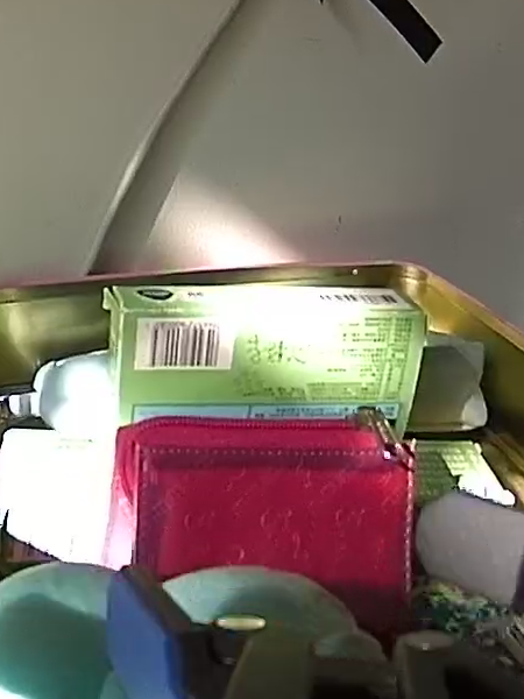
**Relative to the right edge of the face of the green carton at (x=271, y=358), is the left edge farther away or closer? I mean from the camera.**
Closer

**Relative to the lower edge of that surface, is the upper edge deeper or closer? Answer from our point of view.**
Closer

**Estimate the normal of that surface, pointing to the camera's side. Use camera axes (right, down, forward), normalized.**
(0.29, 0.27, -0.92)

